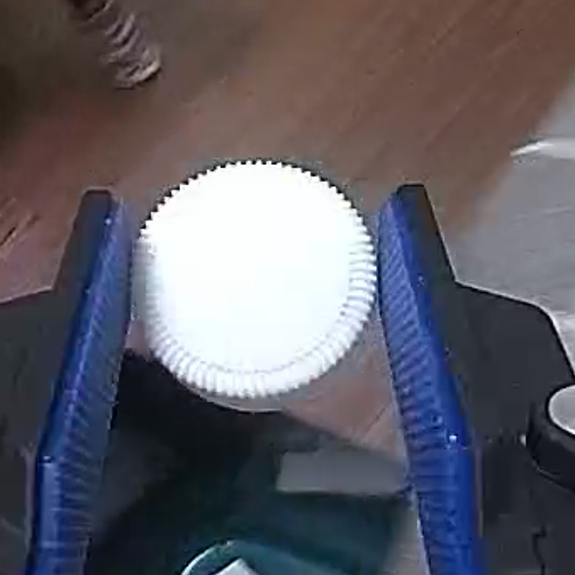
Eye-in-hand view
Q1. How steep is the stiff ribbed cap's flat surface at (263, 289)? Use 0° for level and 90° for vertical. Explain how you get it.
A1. Normal (right, down, forward): x=-0.03, y=-0.26, z=-0.97
Up: x=-0.17, y=-0.44, z=-0.88
Result: 14 degrees

